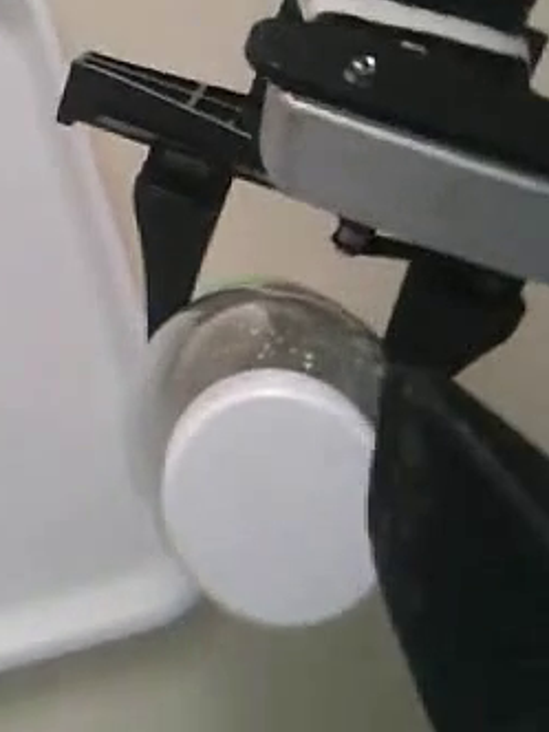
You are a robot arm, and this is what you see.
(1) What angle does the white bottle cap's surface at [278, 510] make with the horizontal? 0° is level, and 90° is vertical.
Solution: 5°
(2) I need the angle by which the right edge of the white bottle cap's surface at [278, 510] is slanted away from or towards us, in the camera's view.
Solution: 1° towards us
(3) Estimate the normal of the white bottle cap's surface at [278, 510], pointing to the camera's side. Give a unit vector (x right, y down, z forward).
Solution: (-0.01, -0.02, -1.00)
